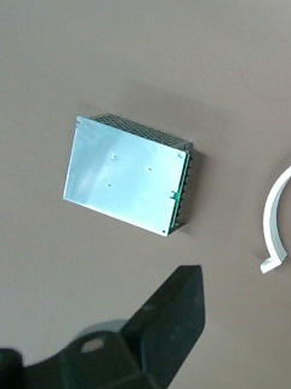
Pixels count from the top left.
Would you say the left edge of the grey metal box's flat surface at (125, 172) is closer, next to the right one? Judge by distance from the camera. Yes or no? No.
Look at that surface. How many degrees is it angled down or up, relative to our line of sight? 16° down.
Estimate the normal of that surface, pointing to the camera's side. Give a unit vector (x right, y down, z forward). [-0.54, 0.26, -0.80]
